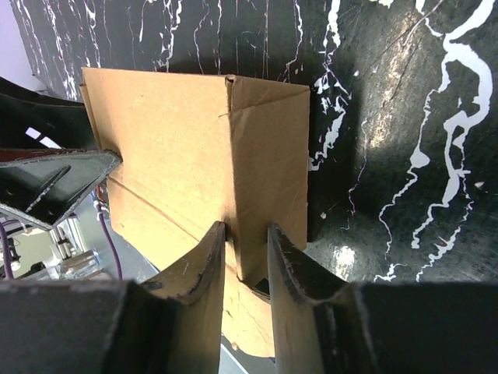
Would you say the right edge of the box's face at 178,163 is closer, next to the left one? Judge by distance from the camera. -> yes
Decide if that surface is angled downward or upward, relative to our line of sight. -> down
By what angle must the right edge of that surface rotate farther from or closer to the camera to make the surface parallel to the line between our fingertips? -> turn it farther from the camera by 46 degrees
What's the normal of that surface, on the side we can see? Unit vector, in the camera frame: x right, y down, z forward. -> x=-0.73, y=0.30, z=-0.62
